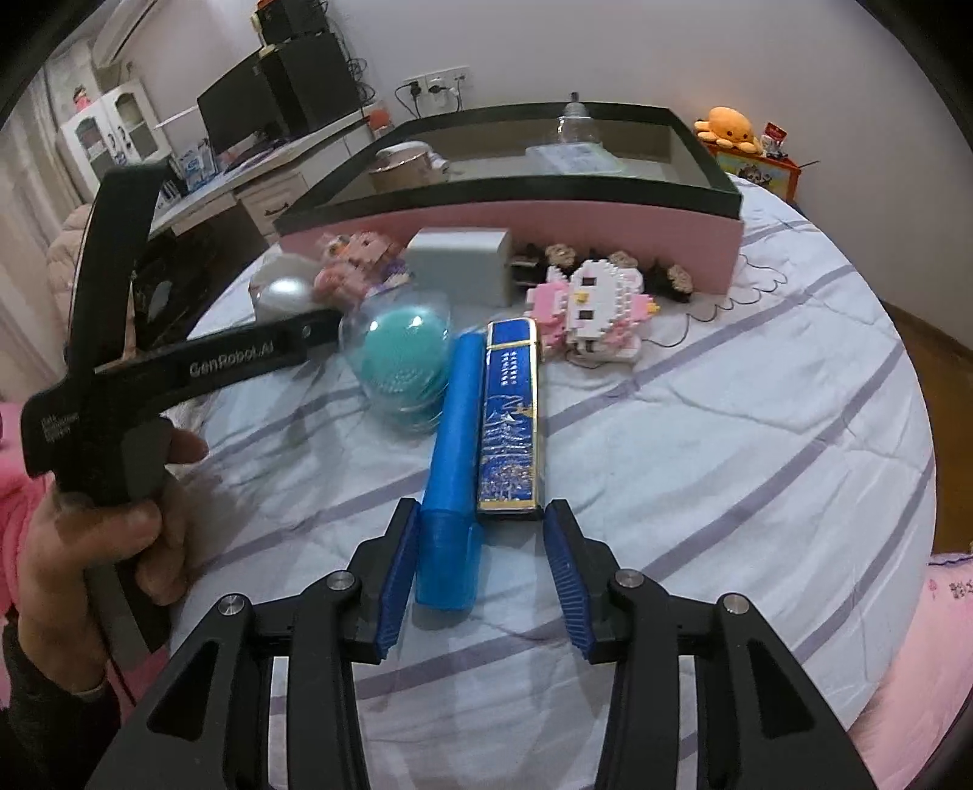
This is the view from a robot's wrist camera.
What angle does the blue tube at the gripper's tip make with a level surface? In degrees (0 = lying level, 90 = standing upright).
1°
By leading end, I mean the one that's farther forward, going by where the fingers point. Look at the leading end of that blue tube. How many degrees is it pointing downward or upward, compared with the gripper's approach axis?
44° up
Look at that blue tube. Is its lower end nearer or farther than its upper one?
nearer
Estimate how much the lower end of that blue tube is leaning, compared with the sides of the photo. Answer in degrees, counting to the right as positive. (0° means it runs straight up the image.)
-6
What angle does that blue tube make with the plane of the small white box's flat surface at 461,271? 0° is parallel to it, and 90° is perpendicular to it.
74°
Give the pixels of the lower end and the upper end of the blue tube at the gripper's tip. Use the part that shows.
440,609 and 471,333
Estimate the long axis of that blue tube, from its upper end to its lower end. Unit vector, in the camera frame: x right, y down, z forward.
x=-0.06, y=0.82, z=-0.57
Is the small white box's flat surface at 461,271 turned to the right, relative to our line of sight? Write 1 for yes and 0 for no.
0
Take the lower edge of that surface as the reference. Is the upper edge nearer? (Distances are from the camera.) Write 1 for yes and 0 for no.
1
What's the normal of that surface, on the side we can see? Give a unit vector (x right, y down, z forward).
x=-0.33, y=0.74, z=-0.58
